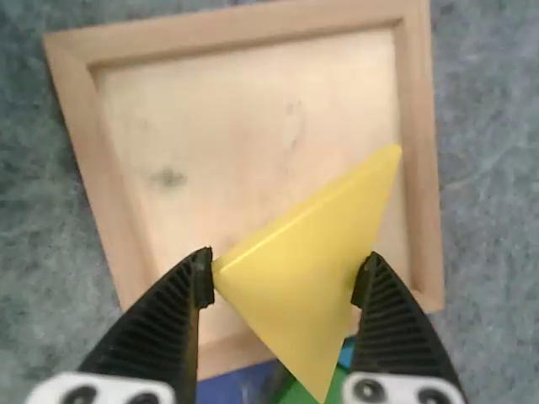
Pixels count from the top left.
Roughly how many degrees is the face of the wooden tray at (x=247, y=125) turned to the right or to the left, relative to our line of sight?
10° to the right.
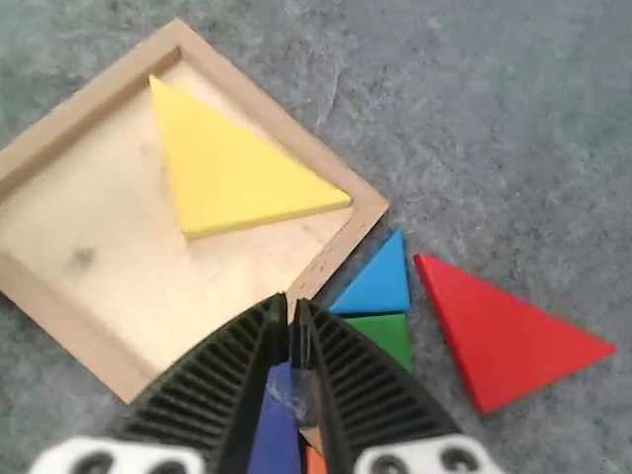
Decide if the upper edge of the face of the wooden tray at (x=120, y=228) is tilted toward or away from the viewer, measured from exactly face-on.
Away from the viewer.
